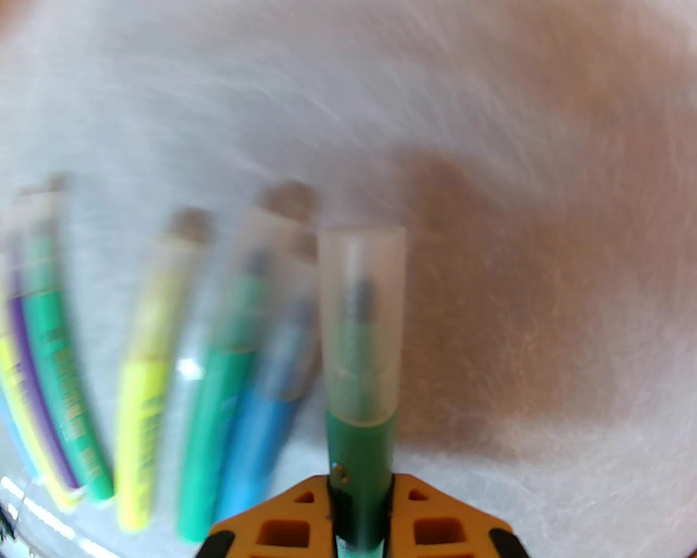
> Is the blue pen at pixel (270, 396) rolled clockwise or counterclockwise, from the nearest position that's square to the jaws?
CW
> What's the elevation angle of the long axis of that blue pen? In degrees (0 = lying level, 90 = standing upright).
9 deg
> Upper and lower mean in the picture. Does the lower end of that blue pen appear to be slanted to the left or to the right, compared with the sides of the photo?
left
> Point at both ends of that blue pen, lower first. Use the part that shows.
(235, 526) and (313, 263)
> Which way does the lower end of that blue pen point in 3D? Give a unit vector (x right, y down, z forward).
[-0.32, 0.95, 0.02]
